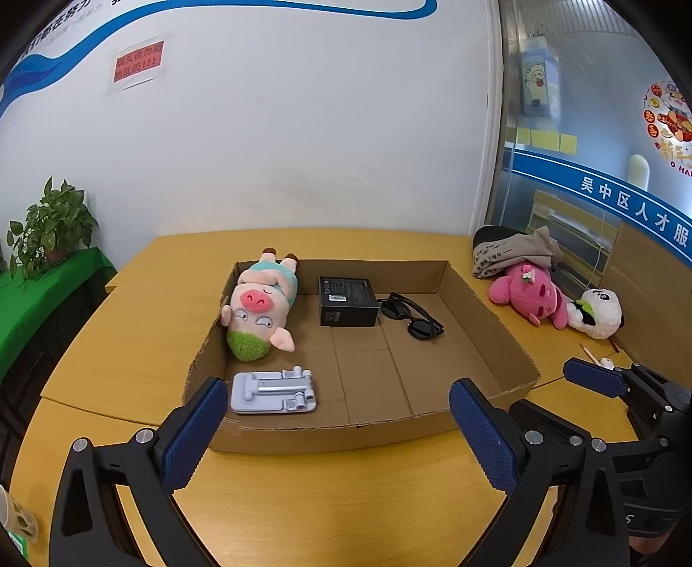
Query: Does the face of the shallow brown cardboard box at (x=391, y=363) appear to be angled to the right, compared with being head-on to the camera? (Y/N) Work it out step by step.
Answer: Normal (right, down, forward): [0.09, -0.87, -0.49]
Result: Y
